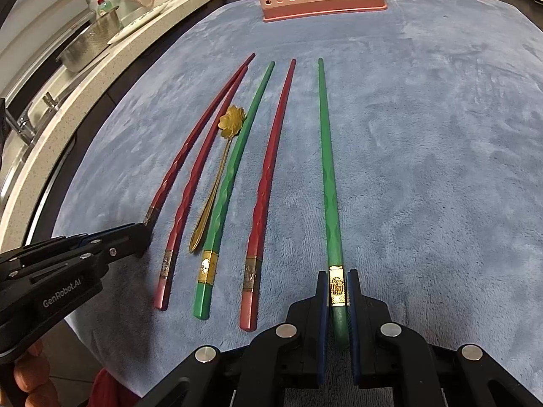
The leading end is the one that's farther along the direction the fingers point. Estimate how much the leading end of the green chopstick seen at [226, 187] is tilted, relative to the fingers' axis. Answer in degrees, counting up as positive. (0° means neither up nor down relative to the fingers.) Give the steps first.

Ends: upper [273, 61]; lower [199, 319]
Axis, lower to upper (right, down, forward): x=0.16, y=-0.87, z=0.47
Fingers: x=0.25, y=-0.21, z=0.95
Result: 48

